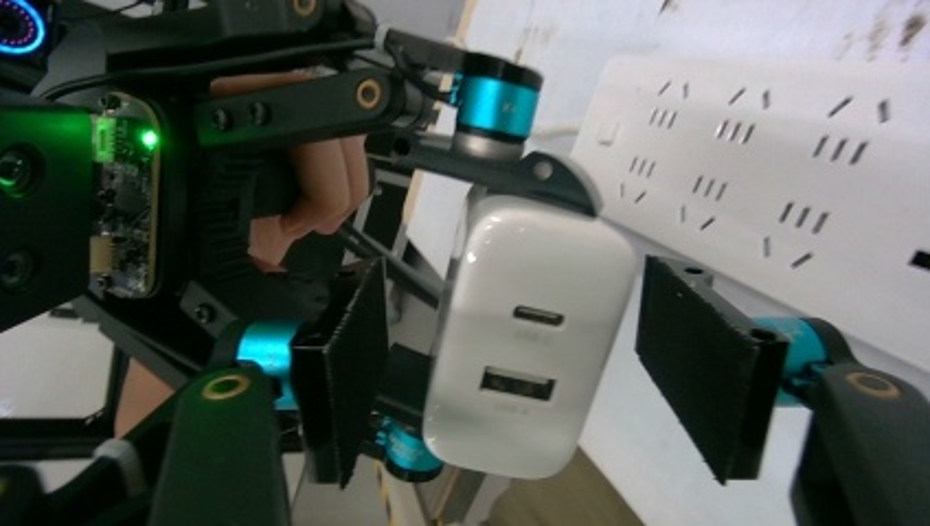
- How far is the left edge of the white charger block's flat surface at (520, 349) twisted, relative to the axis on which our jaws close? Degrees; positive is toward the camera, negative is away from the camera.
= -5
